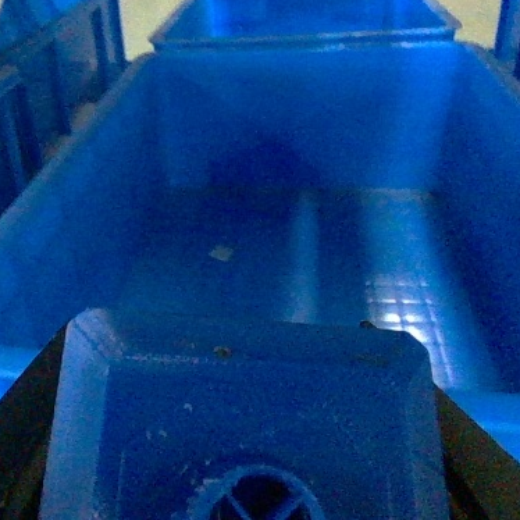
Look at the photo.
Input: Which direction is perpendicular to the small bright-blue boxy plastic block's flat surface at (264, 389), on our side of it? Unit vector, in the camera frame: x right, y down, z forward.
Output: x=0.17, y=-0.36, z=-0.92
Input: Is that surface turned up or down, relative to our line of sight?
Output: Up
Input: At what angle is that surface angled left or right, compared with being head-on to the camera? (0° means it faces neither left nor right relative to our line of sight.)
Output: 10° right
